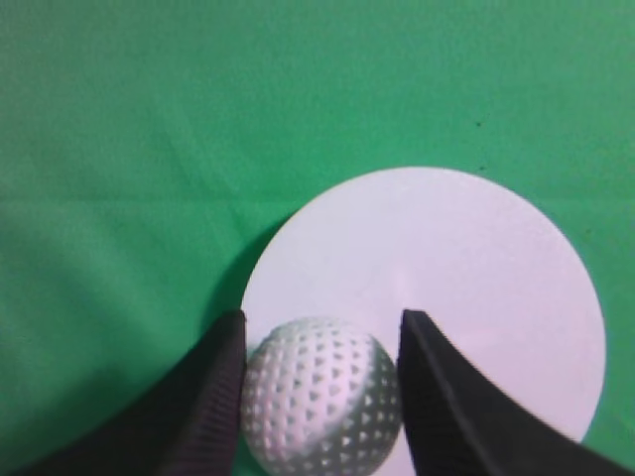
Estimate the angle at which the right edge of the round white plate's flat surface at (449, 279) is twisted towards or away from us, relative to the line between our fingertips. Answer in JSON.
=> {"direction": "towards", "degrees": 6}
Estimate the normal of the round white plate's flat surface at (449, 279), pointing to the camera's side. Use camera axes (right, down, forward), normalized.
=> x=-0.11, y=0.04, z=-0.99
